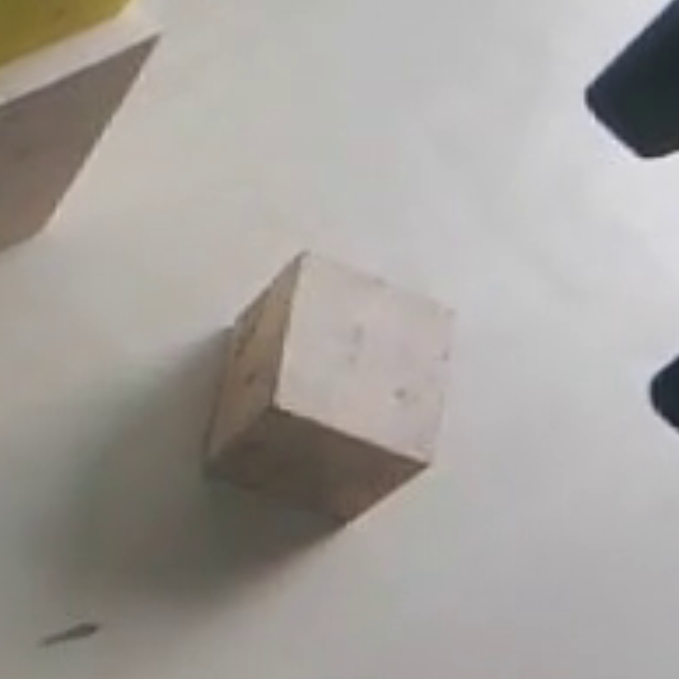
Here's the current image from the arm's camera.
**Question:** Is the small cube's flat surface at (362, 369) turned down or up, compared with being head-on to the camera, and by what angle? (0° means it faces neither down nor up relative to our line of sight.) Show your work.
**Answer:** Normal (right, down, forward): x=0.43, y=-0.40, z=-0.81
Result: up by 26°

